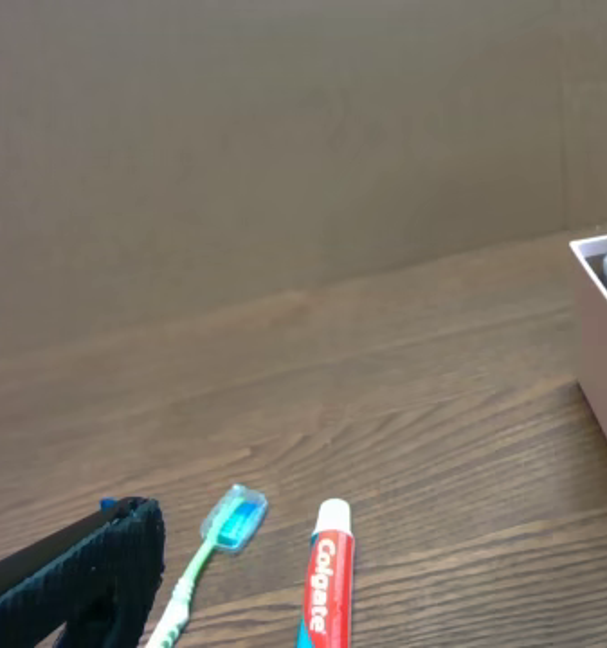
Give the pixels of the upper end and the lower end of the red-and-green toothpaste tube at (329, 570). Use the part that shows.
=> (336, 499) and (322, 647)
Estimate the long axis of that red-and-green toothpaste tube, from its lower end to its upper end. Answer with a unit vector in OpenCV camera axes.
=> [0.13, -0.58, 0.80]
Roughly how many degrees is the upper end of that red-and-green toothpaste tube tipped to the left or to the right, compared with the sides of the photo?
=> 6 degrees to the right
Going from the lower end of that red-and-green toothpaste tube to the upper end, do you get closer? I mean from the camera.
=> No
